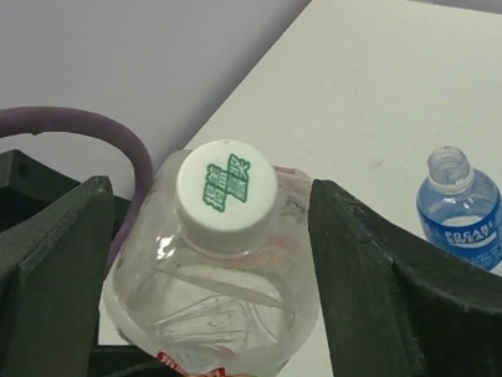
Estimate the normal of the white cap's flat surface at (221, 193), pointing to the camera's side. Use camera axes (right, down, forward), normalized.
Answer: (0.10, -0.41, -0.90)
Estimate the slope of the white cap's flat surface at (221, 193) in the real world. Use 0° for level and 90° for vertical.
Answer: 30 degrees
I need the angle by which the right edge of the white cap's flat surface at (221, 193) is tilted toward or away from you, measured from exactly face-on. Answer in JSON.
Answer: {"direction": "away", "degrees": 3}
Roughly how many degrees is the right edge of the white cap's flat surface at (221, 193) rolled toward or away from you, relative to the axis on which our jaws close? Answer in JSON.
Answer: {"direction": "away", "degrees": 3}
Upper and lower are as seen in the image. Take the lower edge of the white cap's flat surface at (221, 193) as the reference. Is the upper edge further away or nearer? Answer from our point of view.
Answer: Further away
